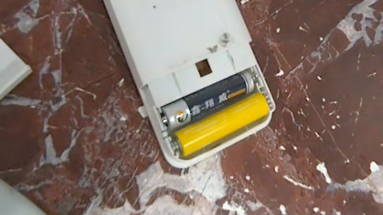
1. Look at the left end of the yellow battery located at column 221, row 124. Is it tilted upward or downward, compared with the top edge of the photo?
downward
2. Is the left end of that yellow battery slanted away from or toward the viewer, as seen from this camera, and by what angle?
toward the viewer by 20°
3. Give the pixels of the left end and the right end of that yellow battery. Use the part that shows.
column 174, row 147 and column 267, row 101
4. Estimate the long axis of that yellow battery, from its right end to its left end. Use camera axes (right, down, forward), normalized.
x=-0.88, y=0.37, z=-0.29
